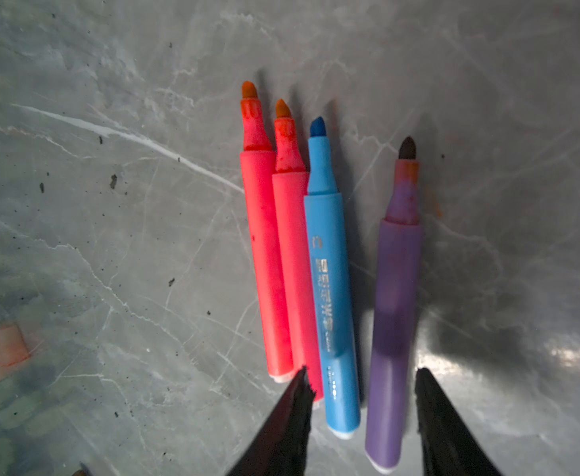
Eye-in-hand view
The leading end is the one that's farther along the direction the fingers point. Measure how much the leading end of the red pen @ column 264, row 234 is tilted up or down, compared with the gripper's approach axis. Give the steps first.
Ends: upper column 247, row 81; lower column 282, row 382
Axis, lower to upper (right, down, forward): x=-0.11, y=-0.98, z=-0.14
Fingers: x=0.22, y=-0.47, z=0.85
Result: 71 degrees up
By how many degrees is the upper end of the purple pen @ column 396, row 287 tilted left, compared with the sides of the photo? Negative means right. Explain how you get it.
Ends: upper column 410, row 137; lower column 381, row 473
Result: -5
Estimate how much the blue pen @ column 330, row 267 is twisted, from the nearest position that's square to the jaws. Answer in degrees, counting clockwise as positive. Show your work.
Ends: upper column 317, row 117; lower column 346, row 439
Axis, lower to upper (right, down, forward): x=-0.11, y=-0.98, z=-0.14
Fingers: x=0.22, y=-0.47, z=0.85
Result: -4
